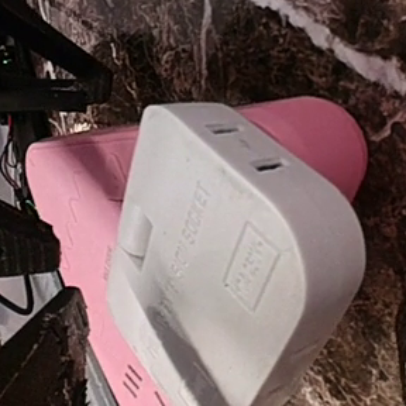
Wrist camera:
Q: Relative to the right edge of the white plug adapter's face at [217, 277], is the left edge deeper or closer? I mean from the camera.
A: deeper
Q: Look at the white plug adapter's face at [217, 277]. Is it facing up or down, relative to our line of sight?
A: down
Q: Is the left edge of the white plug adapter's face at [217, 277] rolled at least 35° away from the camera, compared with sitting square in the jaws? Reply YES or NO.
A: YES
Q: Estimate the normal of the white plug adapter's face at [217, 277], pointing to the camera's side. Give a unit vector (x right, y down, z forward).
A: [-0.79, 0.15, -0.60]
